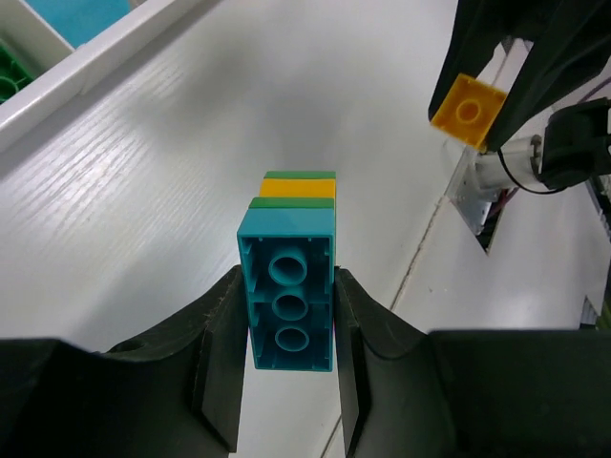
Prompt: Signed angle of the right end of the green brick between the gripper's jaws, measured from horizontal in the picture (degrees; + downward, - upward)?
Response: 0

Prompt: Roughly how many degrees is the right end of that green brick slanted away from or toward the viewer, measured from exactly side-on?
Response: 4° toward.

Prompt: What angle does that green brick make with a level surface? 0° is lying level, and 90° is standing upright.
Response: 39°.

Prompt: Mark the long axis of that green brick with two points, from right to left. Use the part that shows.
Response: 334,202 and 249,202

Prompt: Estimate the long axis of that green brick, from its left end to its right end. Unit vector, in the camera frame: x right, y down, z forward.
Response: [1.00, 0.00, -0.03]

